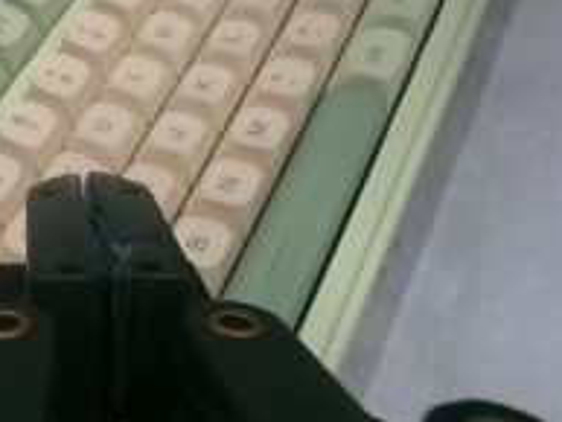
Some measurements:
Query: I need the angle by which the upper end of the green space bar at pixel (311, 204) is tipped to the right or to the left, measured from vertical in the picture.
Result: to the right by 26°
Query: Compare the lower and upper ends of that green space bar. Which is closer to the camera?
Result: the lower end
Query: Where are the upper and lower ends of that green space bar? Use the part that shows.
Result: (368, 88) and (258, 310)
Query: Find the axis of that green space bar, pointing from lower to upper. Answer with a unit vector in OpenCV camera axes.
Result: (0.36, -0.75, 0.55)
